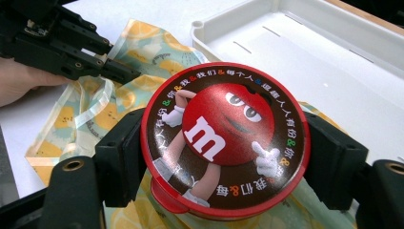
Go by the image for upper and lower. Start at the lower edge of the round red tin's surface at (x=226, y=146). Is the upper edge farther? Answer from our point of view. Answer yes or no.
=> yes
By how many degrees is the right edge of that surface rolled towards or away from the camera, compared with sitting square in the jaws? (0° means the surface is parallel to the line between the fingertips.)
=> 0°
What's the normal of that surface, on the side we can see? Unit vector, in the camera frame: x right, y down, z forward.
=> (0.01, -0.49, -0.87)
